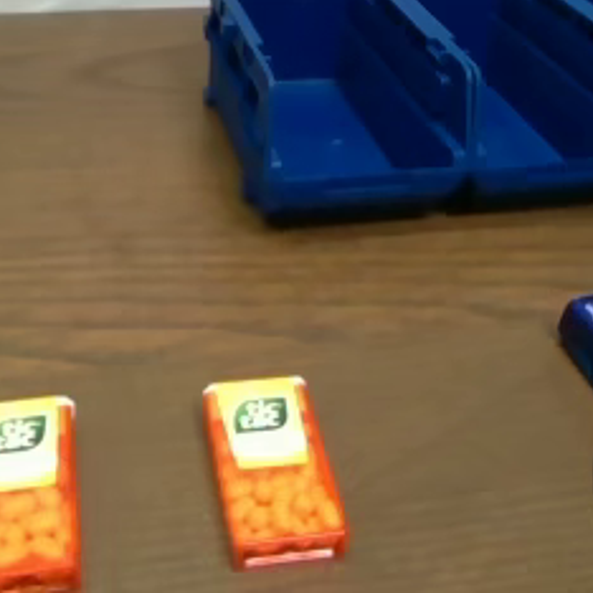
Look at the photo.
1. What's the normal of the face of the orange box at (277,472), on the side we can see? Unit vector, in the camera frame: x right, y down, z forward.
x=0.08, y=-0.66, z=-0.74
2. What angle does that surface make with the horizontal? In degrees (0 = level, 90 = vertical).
6 deg
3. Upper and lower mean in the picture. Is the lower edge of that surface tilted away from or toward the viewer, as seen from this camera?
Toward the viewer
